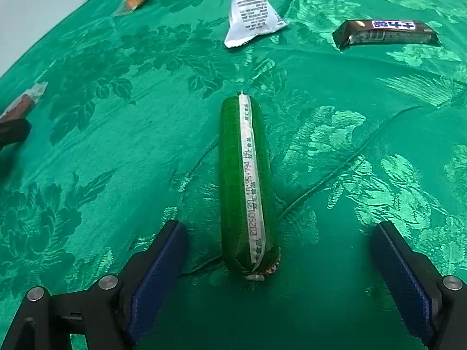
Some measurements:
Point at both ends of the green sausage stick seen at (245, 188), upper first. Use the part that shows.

(239, 94) and (253, 282)

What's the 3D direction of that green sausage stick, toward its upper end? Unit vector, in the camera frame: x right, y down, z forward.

(-0.04, -0.84, 0.53)

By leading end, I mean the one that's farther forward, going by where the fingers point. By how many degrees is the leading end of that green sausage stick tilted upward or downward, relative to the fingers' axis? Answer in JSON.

{"direction": "up", "degrees": 39}

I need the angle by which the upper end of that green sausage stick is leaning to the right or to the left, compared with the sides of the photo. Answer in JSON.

{"direction": "left", "degrees": 4}

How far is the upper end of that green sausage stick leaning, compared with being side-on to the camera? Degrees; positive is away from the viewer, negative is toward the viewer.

33

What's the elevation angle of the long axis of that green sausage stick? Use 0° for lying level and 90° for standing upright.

1°.

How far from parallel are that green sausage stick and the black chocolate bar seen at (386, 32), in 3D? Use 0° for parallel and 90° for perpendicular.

86°.

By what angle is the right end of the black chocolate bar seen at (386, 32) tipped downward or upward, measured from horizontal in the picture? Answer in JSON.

{"direction": "none", "degrees": 0}

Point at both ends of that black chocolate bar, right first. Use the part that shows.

(439, 33) and (332, 34)

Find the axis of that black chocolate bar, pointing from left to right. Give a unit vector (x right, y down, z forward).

(0.98, -0.18, -0.06)

